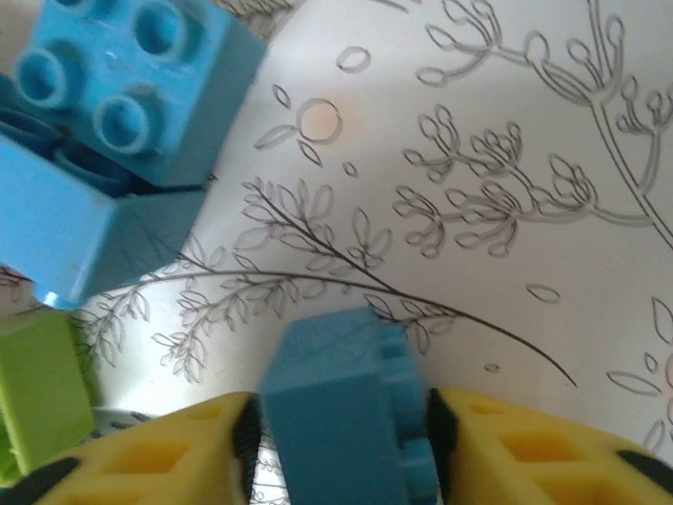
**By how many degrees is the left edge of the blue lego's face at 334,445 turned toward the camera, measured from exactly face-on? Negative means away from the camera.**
-4

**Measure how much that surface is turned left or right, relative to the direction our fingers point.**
3° left

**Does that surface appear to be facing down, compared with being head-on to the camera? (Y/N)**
Y

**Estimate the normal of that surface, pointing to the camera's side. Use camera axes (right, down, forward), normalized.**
(-0.06, 0.18, -0.98)

